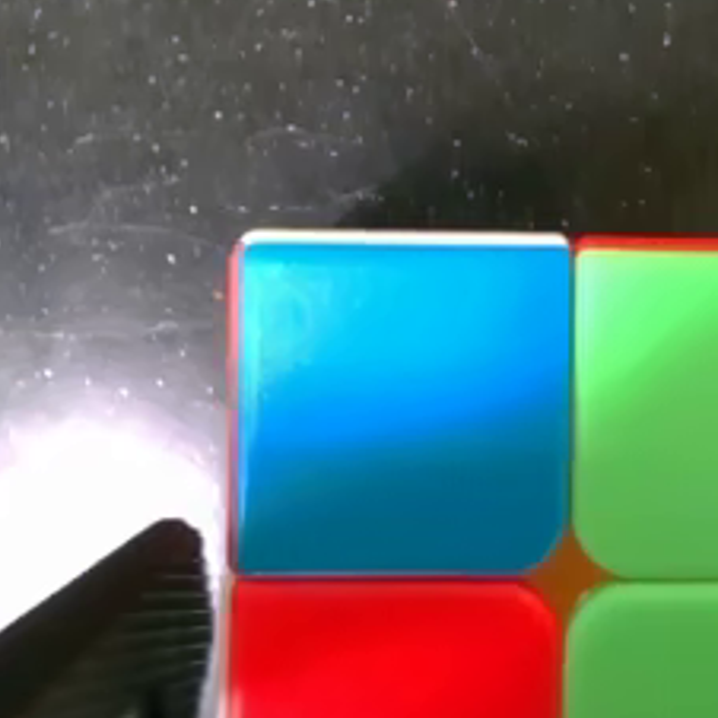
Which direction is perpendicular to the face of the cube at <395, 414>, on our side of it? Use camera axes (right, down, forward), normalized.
(-0.07, 0.08, -0.99)
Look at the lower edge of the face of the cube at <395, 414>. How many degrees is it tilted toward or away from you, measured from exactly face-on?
8° away
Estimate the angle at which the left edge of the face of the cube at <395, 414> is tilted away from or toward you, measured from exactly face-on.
2° away
